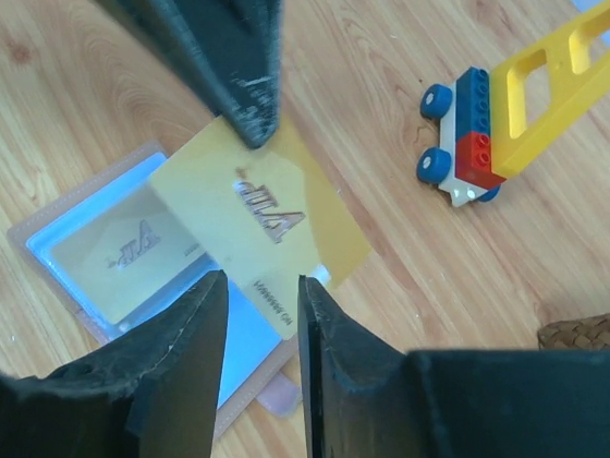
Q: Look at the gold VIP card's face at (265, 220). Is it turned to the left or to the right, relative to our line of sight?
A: To the right.
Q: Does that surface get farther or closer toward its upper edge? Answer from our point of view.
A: Closer.
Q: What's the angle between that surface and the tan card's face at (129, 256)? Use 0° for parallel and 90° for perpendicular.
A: 30 deg.
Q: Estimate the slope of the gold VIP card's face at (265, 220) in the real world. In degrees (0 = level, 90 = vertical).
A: 31 deg.
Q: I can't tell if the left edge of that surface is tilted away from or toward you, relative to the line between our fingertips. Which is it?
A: Toward me.
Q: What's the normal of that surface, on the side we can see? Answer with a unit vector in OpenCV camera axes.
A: x=0.55, y=0.15, z=-0.82
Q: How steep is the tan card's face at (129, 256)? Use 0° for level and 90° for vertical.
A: 1 deg.
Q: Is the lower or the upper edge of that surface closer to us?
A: The lower edge.
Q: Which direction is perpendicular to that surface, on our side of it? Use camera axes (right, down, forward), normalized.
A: x=0.39, y=-0.34, z=-0.85
